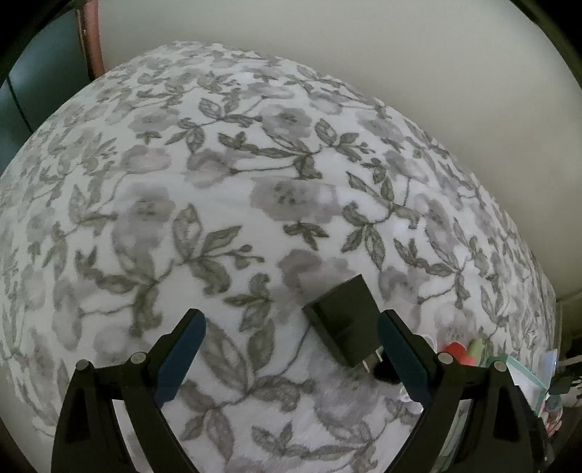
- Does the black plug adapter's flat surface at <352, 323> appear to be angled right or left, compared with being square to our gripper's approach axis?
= right
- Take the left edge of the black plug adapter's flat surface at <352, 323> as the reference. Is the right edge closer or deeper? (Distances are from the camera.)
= deeper
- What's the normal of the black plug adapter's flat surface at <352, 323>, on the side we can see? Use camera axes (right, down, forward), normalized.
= [0.21, -0.36, -0.91]
